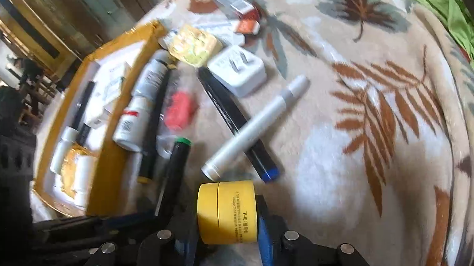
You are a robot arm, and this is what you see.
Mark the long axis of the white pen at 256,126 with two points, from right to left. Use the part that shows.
306,77 and 206,175
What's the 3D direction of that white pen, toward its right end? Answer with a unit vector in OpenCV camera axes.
[0.69, -0.66, 0.28]
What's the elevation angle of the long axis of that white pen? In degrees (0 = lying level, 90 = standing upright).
7°
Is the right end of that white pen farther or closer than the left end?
Farther
